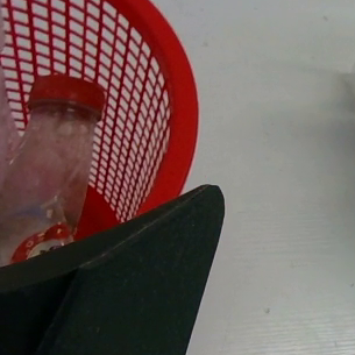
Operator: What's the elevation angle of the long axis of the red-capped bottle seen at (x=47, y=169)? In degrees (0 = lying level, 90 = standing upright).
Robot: 21°
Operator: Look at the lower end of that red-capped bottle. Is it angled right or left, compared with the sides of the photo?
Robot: Left
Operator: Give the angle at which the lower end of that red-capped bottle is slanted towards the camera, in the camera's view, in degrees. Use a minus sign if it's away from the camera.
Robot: 6
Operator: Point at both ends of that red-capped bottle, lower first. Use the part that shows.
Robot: (x=19, y=267) and (x=74, y=77)
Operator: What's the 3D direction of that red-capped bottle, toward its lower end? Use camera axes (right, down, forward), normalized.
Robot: x=-0.18, y=0.98, z=-0.13
